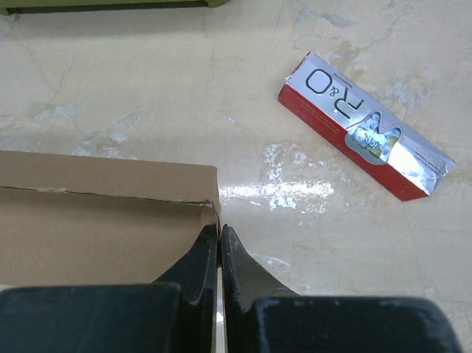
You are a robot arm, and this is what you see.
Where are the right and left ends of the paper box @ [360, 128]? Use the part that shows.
[438, 187] and [289, 76]
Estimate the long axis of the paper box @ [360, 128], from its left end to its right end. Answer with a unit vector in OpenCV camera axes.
[0.79, 0.61, -0.07]
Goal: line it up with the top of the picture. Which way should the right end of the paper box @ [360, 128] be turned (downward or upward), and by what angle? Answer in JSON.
{"turn": "up", "degrees": 37}
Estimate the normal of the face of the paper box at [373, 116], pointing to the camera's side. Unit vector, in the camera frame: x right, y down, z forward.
[0.04, -0.18, -0.98]
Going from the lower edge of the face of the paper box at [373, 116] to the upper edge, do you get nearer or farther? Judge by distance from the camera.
Farther
